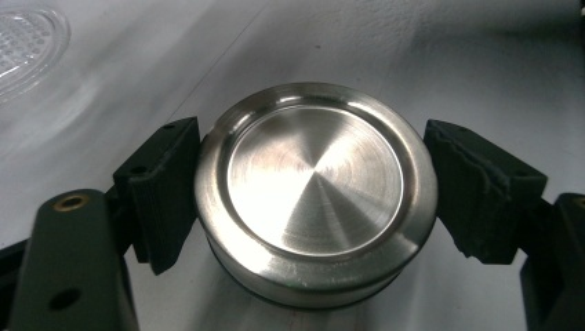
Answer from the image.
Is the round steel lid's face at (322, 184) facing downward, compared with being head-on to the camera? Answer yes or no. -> No.
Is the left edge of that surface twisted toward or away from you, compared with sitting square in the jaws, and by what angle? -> 1° toward.
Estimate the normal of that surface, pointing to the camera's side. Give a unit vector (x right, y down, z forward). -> (0.02, -0.51, -0.86)
